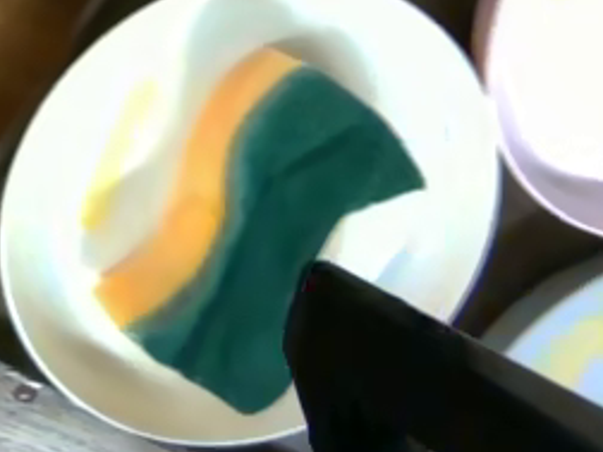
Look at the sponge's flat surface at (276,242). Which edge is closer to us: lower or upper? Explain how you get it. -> Normal (right, down, forward): [0.45, 0.38, -0.81]
Result: Upper.
